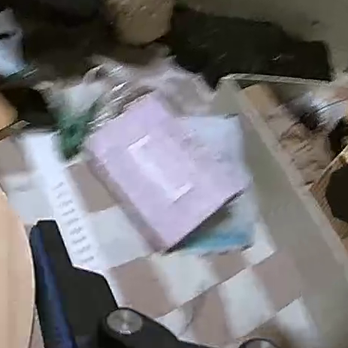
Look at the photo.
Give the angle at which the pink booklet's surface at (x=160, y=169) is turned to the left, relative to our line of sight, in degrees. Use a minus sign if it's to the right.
-5

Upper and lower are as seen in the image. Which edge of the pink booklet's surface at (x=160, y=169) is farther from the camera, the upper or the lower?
Upper.

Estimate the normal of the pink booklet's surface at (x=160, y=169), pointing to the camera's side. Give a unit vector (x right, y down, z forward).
[0.11, -0.40, -0.91]

